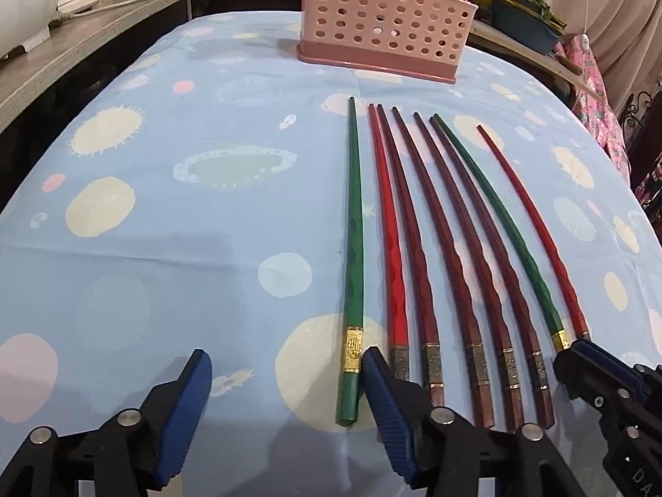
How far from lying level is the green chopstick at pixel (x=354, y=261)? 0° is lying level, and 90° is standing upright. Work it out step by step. Ends: upper (x=351, y=97); lower (x=345, y=426)
Axis, lower to upper (right, down, forward): x=0.05, y=-0.80, z=0.60
Up: x=0.15, y=-0.58, z=-0.80
Result: 0°
